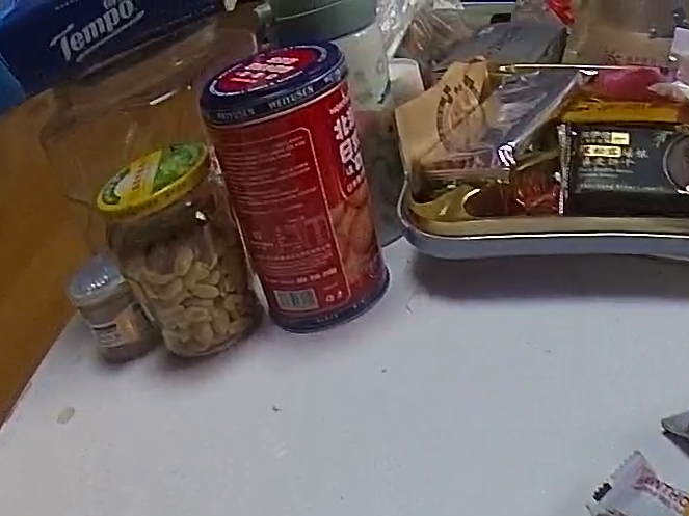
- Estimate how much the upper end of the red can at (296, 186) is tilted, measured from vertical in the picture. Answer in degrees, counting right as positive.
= -13
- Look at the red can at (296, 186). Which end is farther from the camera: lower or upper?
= The lower end
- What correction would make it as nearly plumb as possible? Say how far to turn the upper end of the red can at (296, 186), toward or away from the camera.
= Turn it 1° toward the camera
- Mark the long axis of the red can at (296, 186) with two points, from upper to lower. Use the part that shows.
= (267, 49) and (330, 324)
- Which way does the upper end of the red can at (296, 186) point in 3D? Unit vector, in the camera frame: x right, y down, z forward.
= x=-0.21, y=-0.83, z=-0.52
